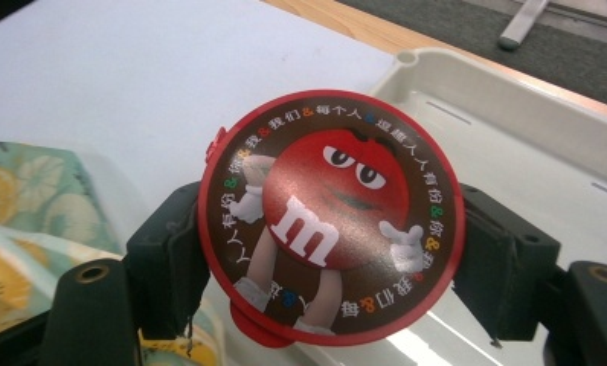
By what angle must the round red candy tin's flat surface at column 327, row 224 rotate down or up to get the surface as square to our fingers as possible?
turn it 35 deg down
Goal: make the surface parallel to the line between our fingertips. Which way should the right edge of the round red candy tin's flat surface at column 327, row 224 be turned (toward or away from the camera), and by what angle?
0 deg
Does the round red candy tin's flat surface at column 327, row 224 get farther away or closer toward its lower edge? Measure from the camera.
closer
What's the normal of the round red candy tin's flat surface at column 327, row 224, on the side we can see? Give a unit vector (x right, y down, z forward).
(0.03, -0.29, -0.96)
